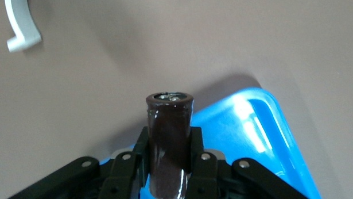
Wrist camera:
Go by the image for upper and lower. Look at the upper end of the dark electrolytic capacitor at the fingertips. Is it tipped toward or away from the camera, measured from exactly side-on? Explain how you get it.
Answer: Ends: upper (173, 92); lower (167, 198)
Axis, lower to upper (right, down, forward): x=0.06, y=-0.98, z=-0.19
Result: Toward the camera.
